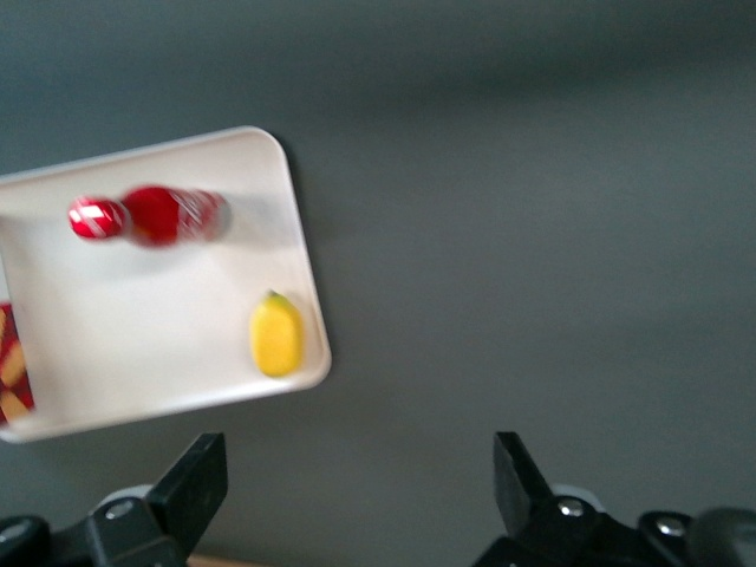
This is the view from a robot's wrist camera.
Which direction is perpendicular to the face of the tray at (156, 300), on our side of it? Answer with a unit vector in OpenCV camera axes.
[-0.01, 0.14, -0.99]
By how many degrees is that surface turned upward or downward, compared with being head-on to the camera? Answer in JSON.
{"direction": "down", "degrees": 11}
